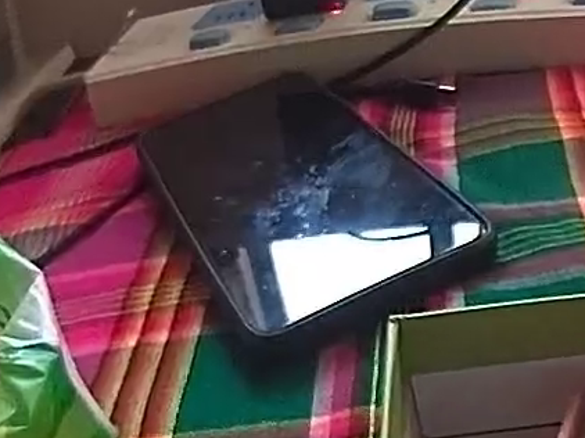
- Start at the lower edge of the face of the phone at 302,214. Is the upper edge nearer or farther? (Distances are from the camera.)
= farther
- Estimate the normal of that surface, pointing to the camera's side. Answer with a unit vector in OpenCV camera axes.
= [-0.22, -0.83, -0.52]
